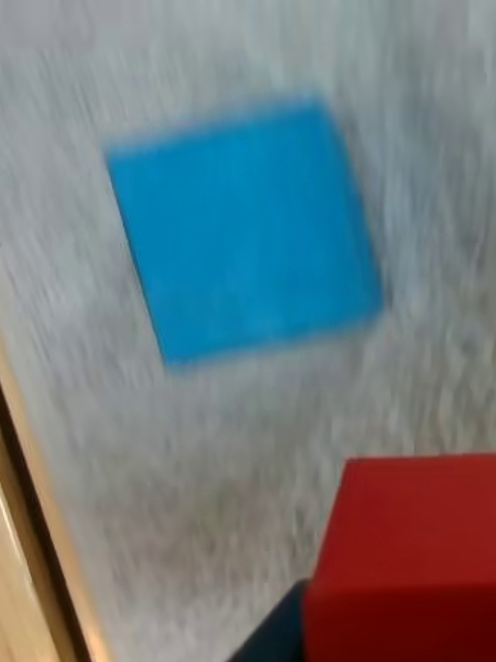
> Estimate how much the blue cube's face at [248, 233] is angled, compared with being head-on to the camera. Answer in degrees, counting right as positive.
-9
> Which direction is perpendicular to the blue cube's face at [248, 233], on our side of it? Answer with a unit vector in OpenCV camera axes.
x=-0.15, y=0.10, z=-0.98
